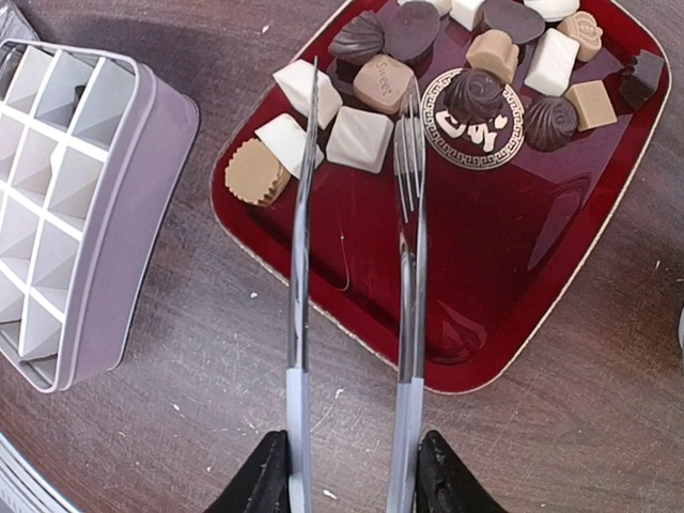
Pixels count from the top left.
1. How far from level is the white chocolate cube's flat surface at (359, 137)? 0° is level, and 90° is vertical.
1 degree
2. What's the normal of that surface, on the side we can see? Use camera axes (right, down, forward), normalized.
[-0.11, 0.04, -0.99]
